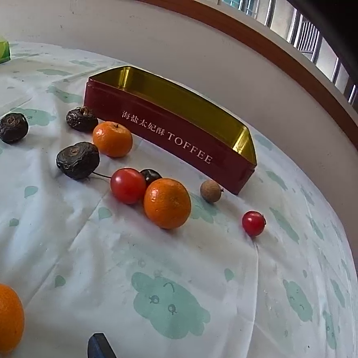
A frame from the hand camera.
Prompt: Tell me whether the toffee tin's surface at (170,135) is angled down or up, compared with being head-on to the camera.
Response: Down

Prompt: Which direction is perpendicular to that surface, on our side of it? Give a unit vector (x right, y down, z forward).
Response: [-0.17, 0.46, -0.87]

